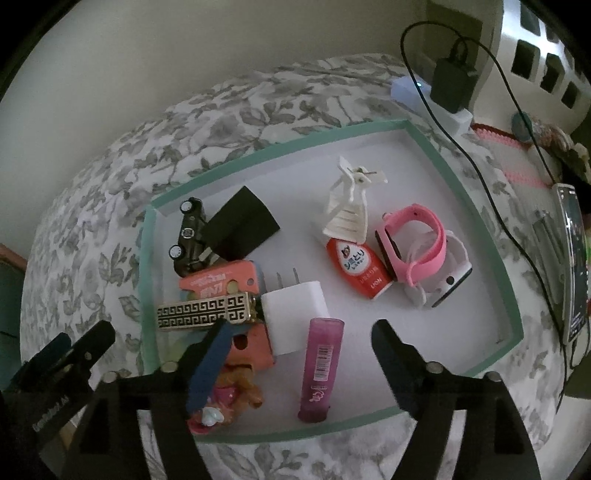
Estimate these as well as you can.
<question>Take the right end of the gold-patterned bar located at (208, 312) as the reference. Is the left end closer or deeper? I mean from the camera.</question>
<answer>Deeper.</answer>
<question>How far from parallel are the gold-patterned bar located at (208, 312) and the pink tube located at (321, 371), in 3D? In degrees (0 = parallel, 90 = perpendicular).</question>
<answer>71°.</answer>
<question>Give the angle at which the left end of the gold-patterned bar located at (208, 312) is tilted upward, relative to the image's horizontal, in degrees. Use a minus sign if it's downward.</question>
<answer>-9</answer>
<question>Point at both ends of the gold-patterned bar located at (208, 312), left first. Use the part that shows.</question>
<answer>(156, 319) and (261, 303)</answer>
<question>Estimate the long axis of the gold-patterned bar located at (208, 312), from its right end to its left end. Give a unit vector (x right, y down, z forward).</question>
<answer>x=-0.97, y=0.23, z=0.12</answer>
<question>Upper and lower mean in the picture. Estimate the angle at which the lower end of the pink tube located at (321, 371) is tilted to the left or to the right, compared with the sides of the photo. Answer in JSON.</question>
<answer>{"direction": "left", "degrees": 10}</answer>
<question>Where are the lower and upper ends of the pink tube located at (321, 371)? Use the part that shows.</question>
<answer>(310, 423) and (330, 317)</answer>
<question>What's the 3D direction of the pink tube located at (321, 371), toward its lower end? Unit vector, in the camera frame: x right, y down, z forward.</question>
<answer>x=-0.10, y=0.99, z=0.07</answer>
